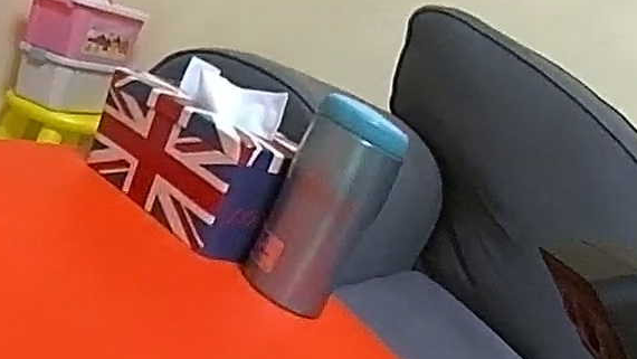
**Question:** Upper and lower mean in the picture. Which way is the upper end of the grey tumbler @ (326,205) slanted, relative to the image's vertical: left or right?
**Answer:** Right

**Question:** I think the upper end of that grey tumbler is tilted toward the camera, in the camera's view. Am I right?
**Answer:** Yes

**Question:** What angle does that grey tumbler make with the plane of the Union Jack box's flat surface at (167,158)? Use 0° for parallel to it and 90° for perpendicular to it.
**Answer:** 1 degree

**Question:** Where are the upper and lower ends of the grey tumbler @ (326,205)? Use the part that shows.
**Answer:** (372,107) and (276,303)

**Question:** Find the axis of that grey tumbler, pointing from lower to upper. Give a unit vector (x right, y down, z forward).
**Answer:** (0.46, -0.88, -0.15)

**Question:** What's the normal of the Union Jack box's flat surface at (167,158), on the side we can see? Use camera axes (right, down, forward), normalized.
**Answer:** (-0.58, -0.14, -0.80)

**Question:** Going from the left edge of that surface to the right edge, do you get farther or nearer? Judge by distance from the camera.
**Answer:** Nearer

